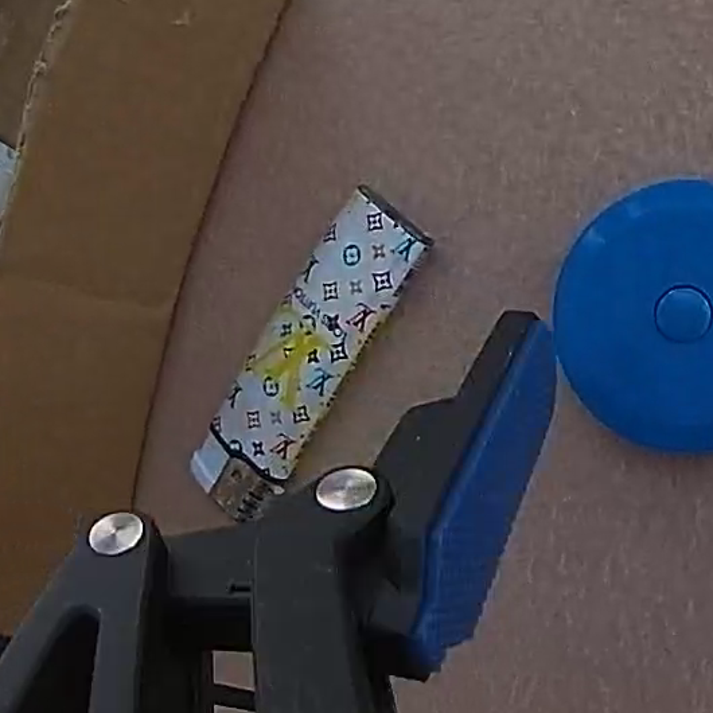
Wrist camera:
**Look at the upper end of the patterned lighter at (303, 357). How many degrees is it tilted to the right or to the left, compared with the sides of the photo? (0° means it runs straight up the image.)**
29° right

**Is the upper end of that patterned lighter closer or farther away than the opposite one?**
closer

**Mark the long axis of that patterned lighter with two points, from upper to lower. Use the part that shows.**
(391, 205) and (224, 511)

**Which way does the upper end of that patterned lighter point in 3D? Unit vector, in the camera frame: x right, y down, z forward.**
[0.50, -0.82, -0.28]

